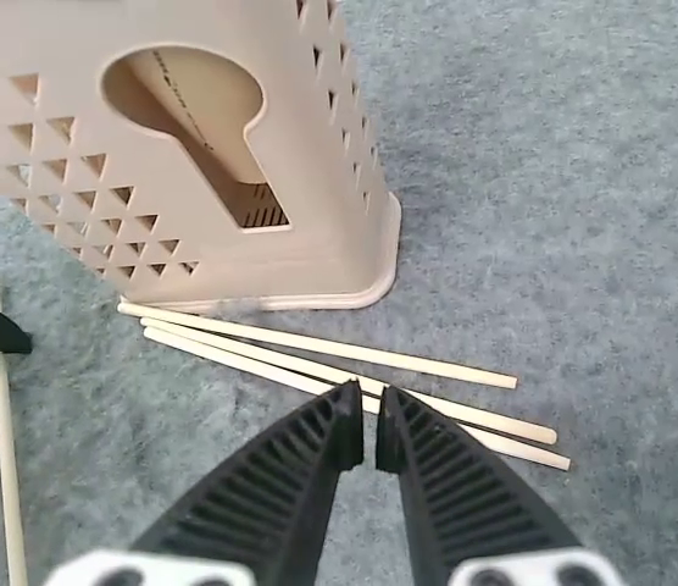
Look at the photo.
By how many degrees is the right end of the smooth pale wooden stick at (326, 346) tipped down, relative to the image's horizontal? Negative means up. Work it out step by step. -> Ends: right (516, 383); left (117, 307)
Result: 11
